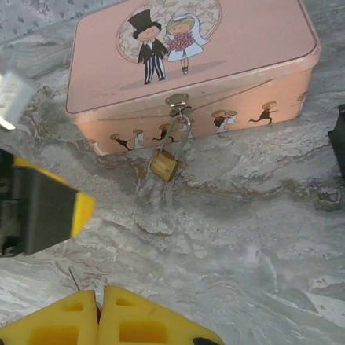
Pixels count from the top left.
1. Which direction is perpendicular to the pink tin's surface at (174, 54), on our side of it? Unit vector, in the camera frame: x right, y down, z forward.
x=-0.18, y=-0.49, z=-0.86
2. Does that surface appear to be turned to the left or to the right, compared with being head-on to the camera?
To the left
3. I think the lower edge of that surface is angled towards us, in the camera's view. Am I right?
Yes
